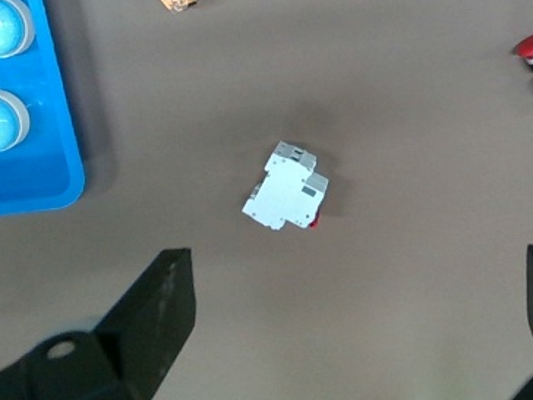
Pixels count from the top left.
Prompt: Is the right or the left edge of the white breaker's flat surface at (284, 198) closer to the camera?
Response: Right.

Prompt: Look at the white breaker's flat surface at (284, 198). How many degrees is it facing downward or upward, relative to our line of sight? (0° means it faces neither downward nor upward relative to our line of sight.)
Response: 24 degrees down.

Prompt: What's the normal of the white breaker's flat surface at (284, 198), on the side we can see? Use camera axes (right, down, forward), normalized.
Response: [-0.21, 0.40, -0.89]

